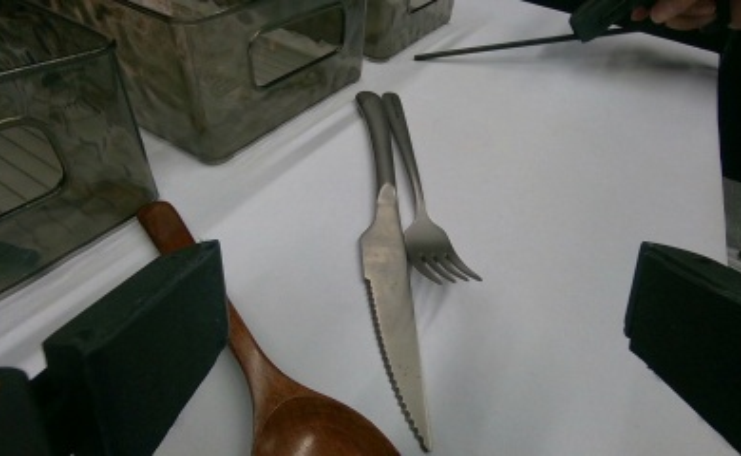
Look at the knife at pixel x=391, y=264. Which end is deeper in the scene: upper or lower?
The upper end
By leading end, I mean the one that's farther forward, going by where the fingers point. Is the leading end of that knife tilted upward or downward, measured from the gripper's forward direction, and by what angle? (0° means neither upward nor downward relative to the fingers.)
Upward by 30°
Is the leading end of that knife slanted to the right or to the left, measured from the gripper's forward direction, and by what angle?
To the left by 5°
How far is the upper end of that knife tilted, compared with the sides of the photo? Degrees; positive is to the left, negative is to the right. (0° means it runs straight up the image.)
6
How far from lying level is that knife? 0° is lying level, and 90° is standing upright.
1°
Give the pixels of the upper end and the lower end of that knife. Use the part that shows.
x=374, y=90 and x=409, y=451
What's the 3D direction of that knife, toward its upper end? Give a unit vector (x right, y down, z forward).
(-0.04, -0.73, 0.68)
